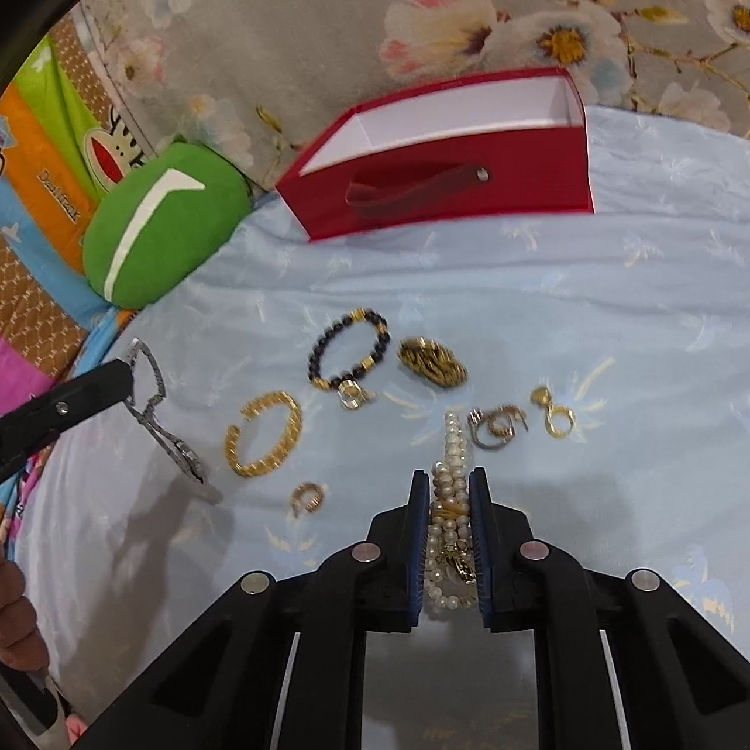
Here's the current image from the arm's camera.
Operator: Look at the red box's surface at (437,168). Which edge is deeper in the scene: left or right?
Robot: Left
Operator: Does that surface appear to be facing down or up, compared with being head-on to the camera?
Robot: Down
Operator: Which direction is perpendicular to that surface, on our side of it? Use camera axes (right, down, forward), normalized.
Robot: [-0.28, 0.85, -0.44]
